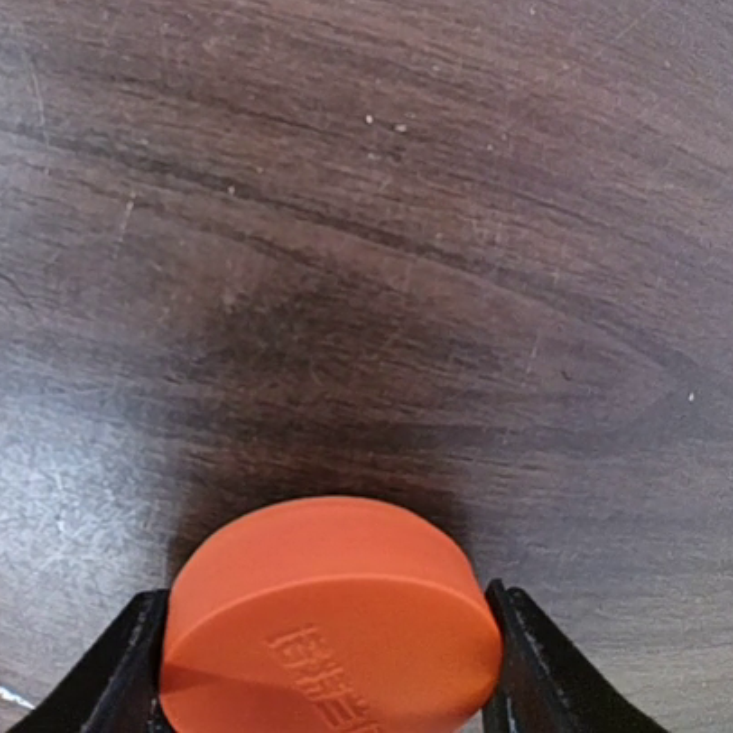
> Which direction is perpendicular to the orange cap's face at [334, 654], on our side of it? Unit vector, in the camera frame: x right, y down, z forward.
[0.14, 0.28, -0.95]
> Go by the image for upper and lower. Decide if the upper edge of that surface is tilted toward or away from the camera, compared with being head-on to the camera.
Toward
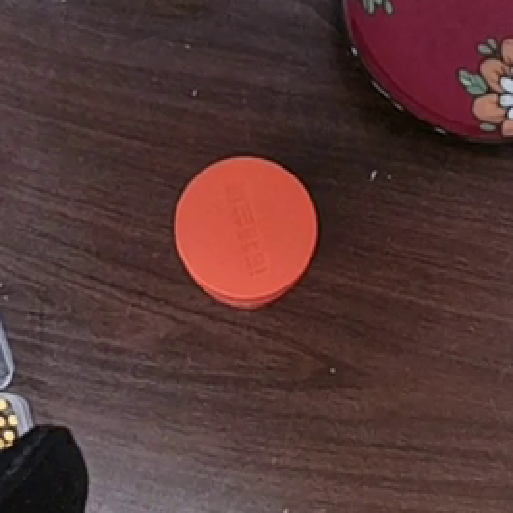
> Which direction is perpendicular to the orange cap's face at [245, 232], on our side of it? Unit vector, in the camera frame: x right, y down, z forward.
[0.03, -0.11, -0.99]
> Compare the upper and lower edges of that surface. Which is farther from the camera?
Upper
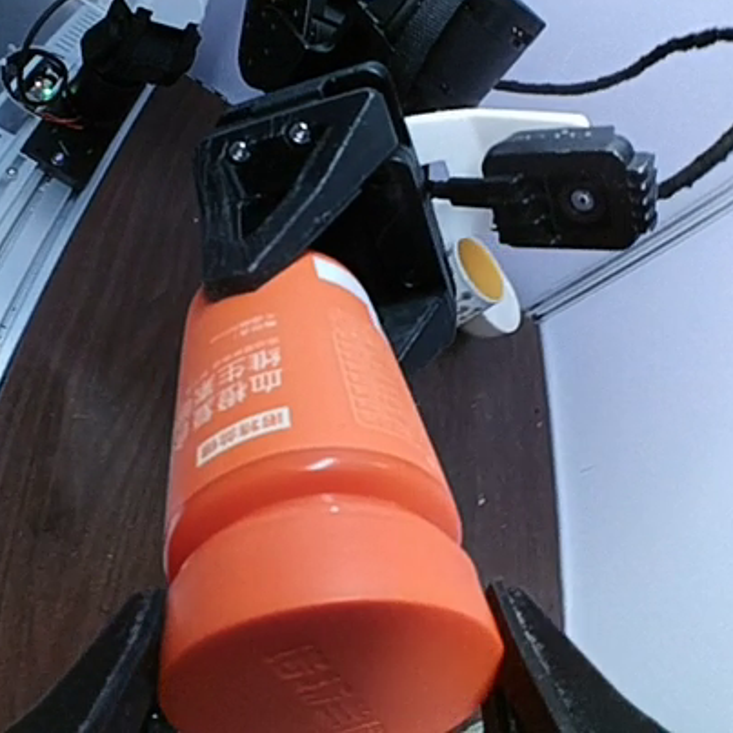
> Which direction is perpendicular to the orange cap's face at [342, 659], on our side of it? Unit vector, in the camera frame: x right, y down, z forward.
[0.17, 0.39, -0.91]
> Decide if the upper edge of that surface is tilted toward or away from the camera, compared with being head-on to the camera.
Toward
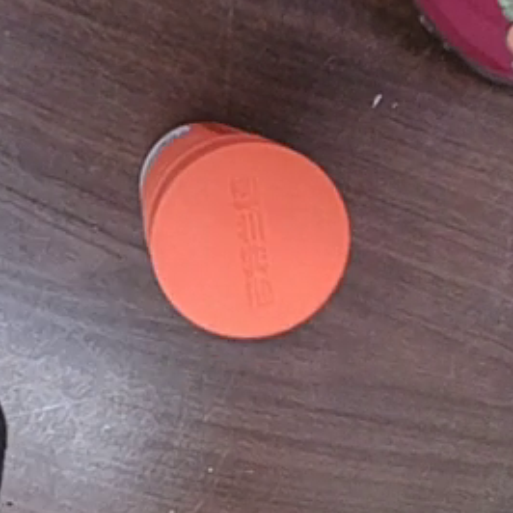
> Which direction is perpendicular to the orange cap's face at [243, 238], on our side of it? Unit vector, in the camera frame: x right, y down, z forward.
[0.19, 0.23, -0.95]
